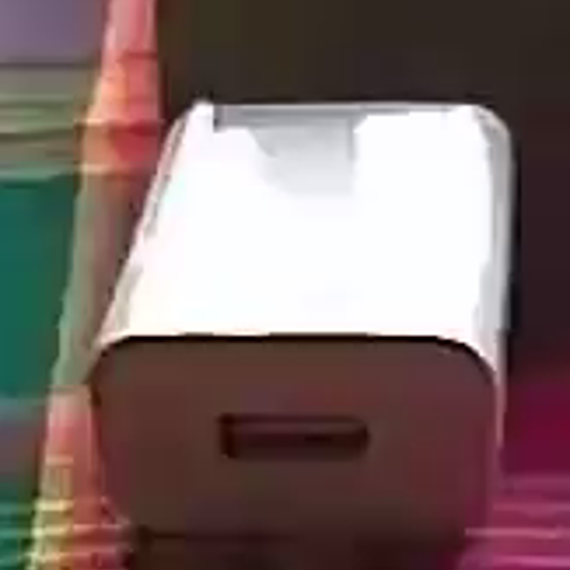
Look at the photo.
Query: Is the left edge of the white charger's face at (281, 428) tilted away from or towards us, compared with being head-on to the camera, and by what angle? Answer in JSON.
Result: {"direction": "away", "degrees": 8}
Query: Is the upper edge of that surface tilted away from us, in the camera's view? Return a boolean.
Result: False
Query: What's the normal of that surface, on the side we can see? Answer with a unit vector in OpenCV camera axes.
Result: (-0.11, 0.50, -0.86)
